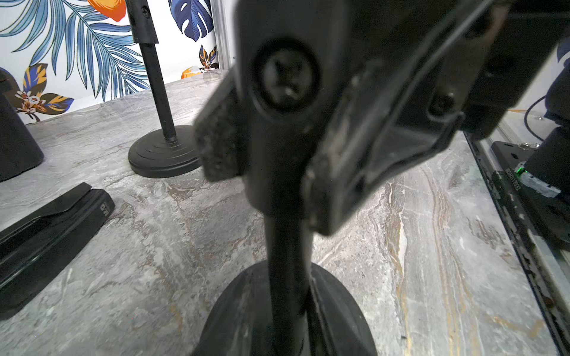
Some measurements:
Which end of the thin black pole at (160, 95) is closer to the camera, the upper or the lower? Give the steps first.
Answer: Ends: upper (147, 43); lower (171, 140)
Axis, lower to upper (right, down, forward): (0.04, -0.84, -0.54)
Result: Upper.
